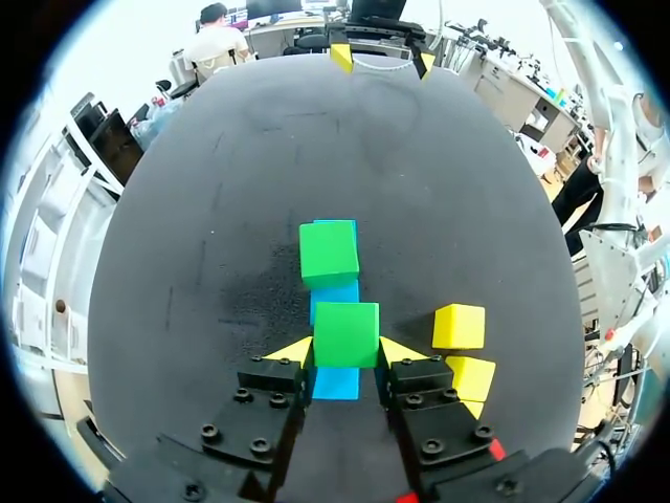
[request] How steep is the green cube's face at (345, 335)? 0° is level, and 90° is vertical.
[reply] 6°.
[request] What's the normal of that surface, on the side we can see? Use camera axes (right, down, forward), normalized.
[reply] [-0.04, -0.31, -0.95]
